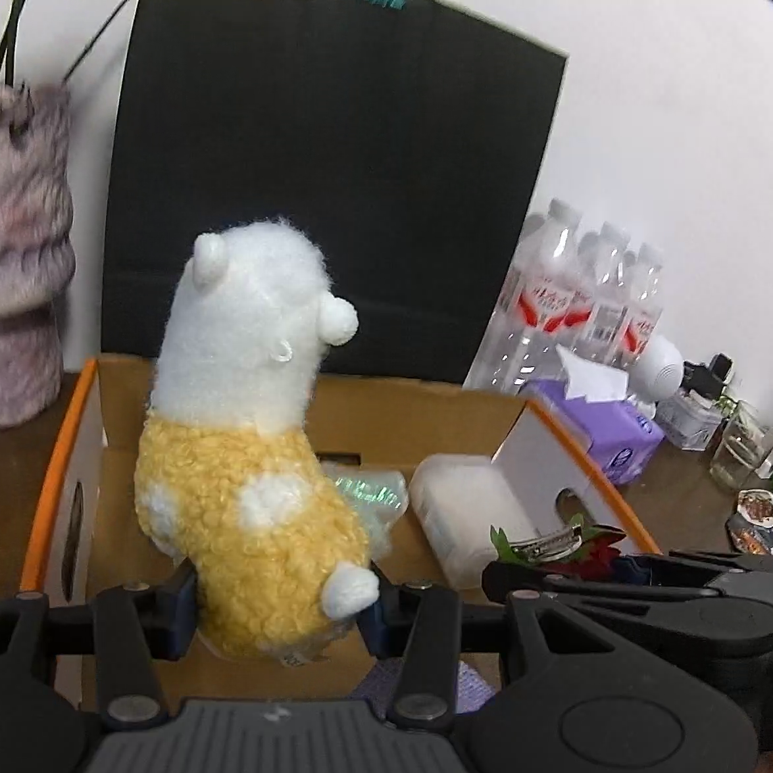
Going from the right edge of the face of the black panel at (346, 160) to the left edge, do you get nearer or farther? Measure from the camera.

nearer

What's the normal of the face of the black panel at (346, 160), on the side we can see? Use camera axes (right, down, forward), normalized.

(0.28, 0.50, -0.82)

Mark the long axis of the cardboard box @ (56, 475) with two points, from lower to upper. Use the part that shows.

(28, 594) and (92, 358)

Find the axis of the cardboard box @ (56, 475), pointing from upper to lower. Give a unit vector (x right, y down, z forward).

(0.31, 0.55, -0.78)

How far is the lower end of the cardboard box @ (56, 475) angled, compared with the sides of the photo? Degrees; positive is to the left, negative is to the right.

15

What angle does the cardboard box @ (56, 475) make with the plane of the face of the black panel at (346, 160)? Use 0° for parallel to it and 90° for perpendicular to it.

86 deg

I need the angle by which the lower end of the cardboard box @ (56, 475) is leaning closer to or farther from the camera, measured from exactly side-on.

48 deg closer

